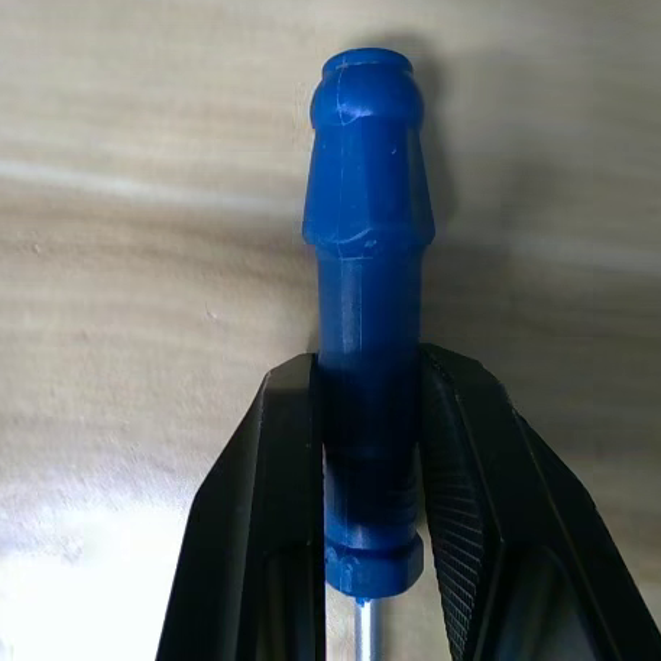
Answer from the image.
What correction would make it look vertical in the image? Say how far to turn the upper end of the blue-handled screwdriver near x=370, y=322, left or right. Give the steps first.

Ends: upper x=367, y=49; lower x=372, y=598
Result: Turn it right by 1°.

